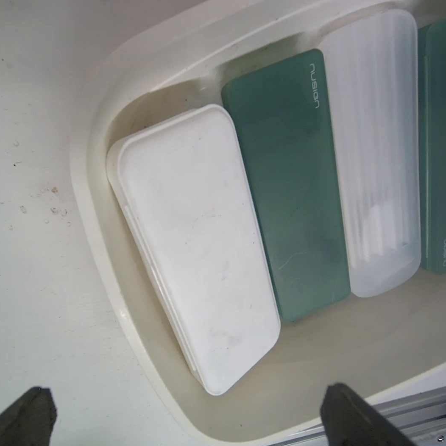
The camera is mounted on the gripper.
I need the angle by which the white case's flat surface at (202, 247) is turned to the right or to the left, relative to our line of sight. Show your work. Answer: Normal (right, down, forward): [0.43, 0.21, -0.88]
Result: 23° to the right
